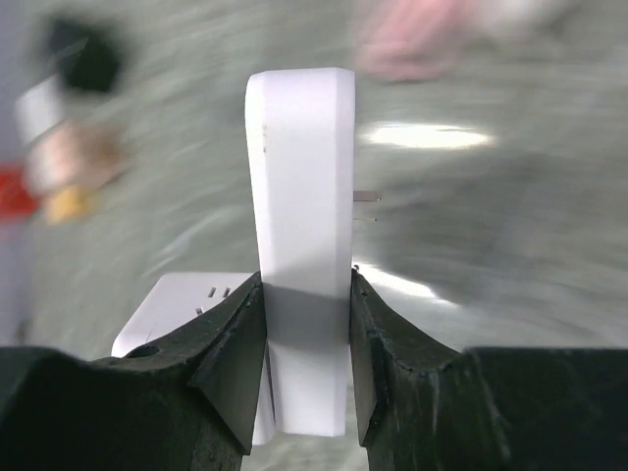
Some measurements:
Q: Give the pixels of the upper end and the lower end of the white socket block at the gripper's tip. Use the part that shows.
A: <297, 68> and <313, 437>
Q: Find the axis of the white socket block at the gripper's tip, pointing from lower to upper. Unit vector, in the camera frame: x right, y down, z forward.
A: [-0.03, -0.88, -0.47]
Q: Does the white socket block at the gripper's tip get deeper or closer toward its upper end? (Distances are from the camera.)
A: Closer.
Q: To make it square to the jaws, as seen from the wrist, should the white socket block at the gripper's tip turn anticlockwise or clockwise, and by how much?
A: Turn it 1° clockwise.
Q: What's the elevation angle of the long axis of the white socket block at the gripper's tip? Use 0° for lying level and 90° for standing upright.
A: 17°.
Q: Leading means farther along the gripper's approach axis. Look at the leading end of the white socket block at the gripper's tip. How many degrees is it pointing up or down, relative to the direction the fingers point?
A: 67° up.
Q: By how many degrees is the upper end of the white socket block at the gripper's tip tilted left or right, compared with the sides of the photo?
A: 2° left.
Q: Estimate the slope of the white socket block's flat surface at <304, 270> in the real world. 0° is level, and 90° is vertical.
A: 34°.
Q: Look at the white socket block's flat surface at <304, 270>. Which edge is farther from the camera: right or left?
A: Left.
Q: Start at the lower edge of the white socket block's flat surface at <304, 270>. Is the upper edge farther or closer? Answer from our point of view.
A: Closer.
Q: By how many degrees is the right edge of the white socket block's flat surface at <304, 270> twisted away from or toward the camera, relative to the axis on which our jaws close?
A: 5° toward.
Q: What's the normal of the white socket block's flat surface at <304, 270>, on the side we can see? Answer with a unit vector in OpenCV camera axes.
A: [-0.11, 0.47, -0.88]
